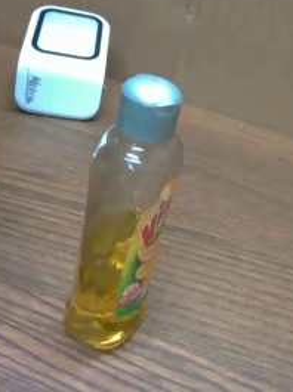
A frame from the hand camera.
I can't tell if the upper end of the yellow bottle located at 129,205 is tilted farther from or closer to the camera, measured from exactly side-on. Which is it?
closer
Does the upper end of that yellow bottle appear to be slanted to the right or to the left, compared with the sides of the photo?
right
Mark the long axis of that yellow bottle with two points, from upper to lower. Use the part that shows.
157,77 and 98,348
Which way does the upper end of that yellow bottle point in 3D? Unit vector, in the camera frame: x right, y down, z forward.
[0.19, -0.85, -0.49]
